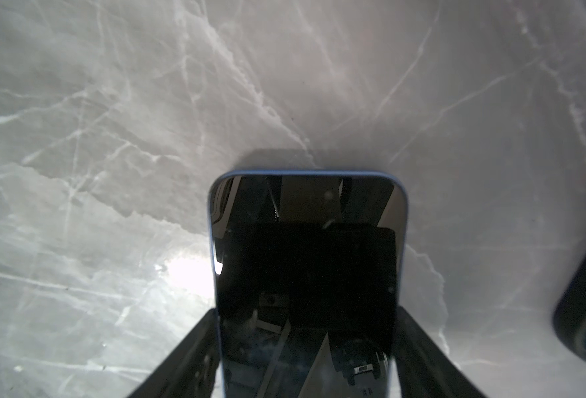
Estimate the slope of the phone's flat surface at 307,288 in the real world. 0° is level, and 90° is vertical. 4 deg
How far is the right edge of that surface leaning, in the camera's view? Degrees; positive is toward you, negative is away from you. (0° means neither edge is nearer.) 0
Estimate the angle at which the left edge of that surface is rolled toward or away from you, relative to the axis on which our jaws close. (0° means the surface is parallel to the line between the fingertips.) away by 2 deg
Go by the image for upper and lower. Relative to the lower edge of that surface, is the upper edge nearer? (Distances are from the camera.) yes
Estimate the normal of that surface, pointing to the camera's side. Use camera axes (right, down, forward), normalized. [-0.07, 0.14, -0.99]
